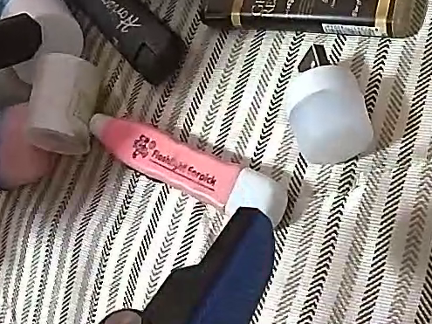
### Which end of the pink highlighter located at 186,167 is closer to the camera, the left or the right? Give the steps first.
Ends: right 286,207; left 90,123
Axis, left to right (right, down, forward): (0.76, 0.28, -0.59)
Result: the right end

